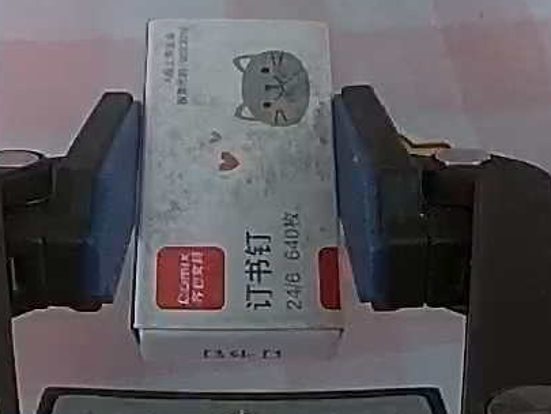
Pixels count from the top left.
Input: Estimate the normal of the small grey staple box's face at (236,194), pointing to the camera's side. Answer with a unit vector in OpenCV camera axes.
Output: x=0.11, y=-0.47, z=-0.87
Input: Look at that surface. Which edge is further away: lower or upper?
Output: the upper edge
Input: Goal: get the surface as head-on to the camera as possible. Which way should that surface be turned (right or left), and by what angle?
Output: turn it left by 5°
